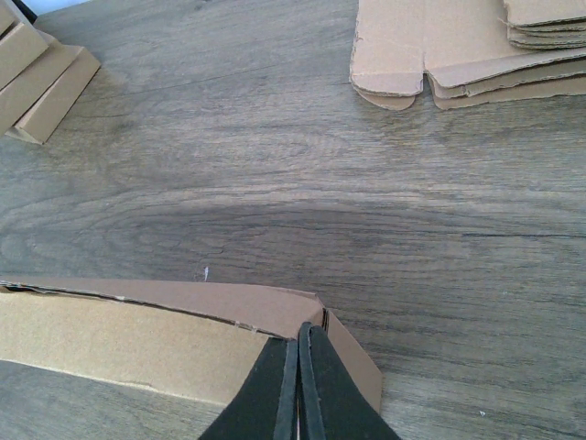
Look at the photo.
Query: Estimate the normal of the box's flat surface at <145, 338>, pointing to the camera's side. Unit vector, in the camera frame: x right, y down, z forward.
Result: (-0.34, -0.30, -0.89)
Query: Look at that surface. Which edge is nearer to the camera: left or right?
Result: Right
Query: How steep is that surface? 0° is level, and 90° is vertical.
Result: 7 deg
